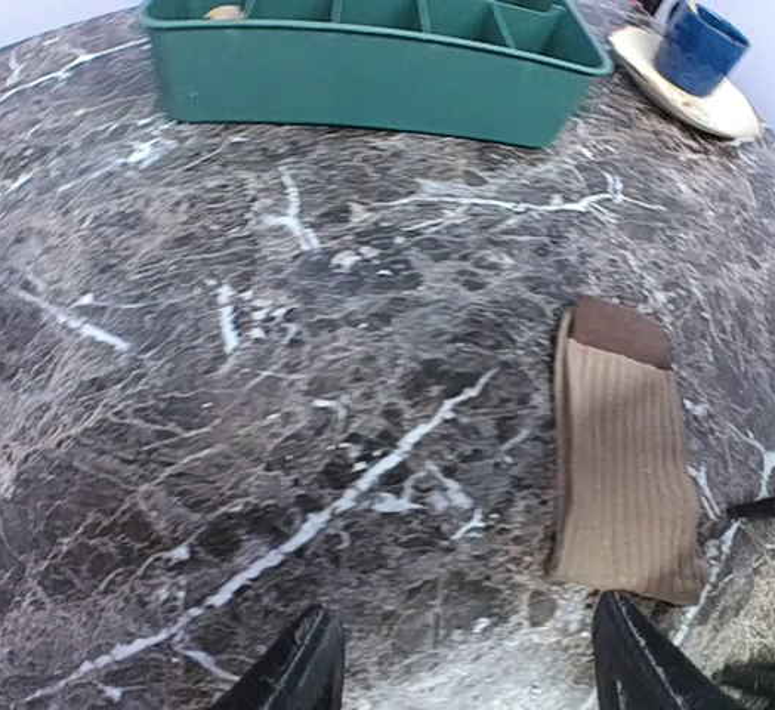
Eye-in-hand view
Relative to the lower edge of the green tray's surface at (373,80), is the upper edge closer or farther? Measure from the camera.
closer
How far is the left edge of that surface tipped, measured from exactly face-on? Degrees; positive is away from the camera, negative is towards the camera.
0
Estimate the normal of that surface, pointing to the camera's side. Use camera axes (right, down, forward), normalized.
x=0.05, y=0.94, z=-0.35
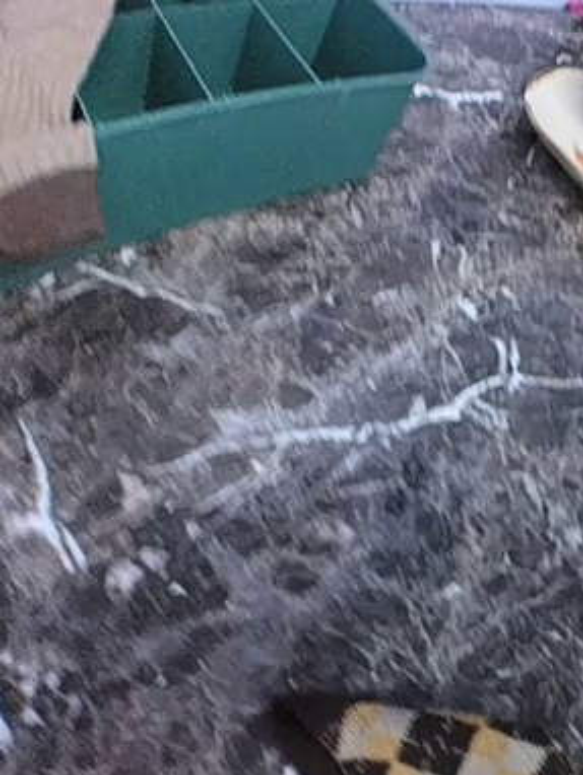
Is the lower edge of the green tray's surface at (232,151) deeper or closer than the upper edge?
deeper
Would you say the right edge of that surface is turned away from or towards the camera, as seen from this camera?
away
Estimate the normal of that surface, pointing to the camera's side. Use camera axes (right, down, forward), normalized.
x=0.48, y=0.79, z=-0.38
